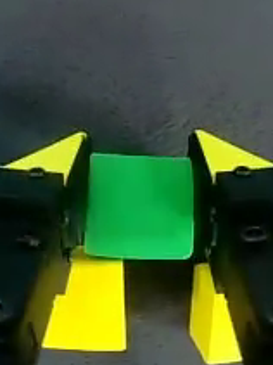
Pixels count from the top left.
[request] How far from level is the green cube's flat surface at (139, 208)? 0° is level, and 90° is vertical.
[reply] 12°.
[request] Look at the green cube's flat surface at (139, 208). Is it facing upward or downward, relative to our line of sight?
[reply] Up.
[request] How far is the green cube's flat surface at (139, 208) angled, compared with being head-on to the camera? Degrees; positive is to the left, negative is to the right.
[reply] 0
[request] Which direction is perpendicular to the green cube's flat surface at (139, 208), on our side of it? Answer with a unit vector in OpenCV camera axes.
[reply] x=-0.01, y=-0.22, z=-0.98
